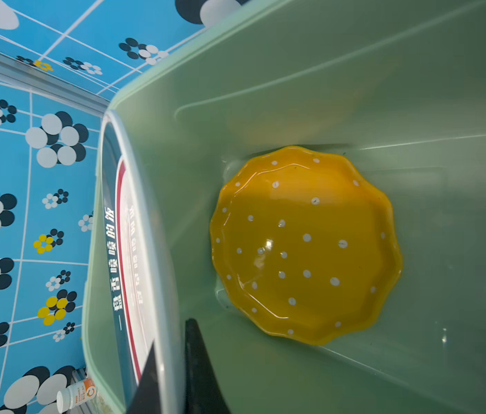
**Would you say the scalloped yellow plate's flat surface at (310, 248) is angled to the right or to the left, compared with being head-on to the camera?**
left

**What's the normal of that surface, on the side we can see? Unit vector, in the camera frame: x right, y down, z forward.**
x=-0.50, y=-0.05, z=-0.87

